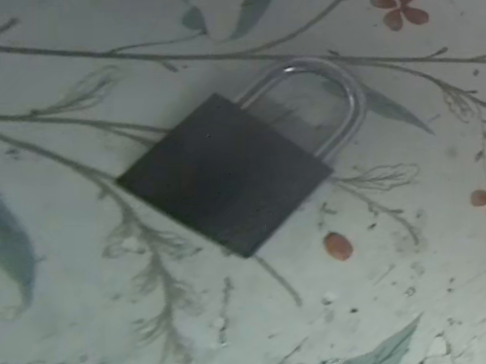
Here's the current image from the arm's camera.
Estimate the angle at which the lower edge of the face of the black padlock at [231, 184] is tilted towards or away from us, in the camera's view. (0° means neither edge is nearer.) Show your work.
Normal (right, down, forward): [-0.13, -0.05, -0.99]
Result: towards by 3°
